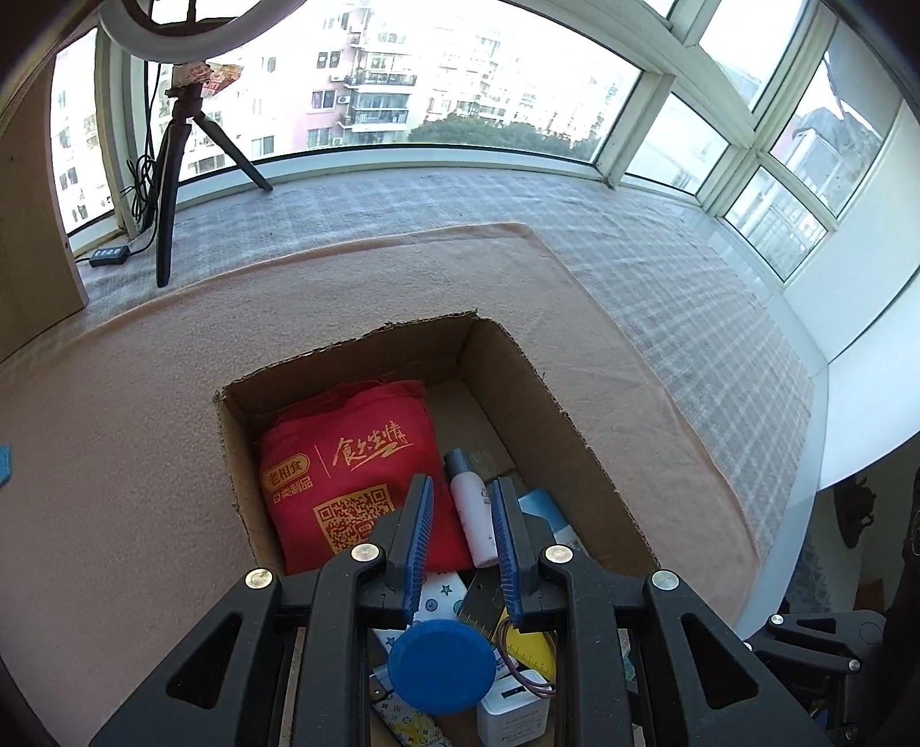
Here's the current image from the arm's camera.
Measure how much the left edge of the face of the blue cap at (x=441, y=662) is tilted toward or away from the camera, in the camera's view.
toward by 7 degrees
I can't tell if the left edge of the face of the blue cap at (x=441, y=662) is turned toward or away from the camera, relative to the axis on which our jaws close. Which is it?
toward
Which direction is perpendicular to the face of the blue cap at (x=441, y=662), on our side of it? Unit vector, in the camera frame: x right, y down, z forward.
(0.16, -0.61, -0.78)
